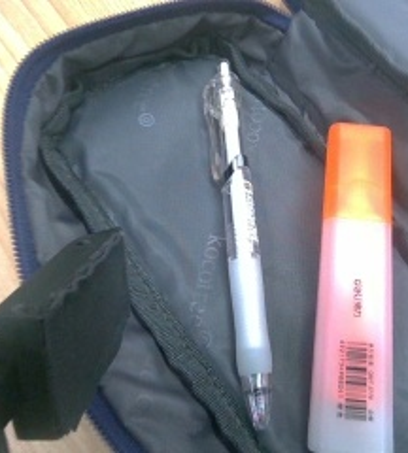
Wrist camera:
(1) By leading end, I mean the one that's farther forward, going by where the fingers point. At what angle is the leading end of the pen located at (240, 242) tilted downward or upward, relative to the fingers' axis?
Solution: 47 deg upward
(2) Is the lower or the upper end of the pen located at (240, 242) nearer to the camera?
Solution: the lower end
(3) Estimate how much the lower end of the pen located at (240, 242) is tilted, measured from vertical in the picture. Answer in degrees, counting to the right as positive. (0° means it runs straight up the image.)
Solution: 8
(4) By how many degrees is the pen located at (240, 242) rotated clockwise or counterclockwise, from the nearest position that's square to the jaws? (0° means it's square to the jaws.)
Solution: 11 deg counterclockwise
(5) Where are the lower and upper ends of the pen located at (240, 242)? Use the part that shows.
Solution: (265, 428) and (216, 61)
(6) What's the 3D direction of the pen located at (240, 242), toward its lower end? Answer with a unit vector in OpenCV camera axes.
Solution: x=0.08, y=0.90, z=-0.43
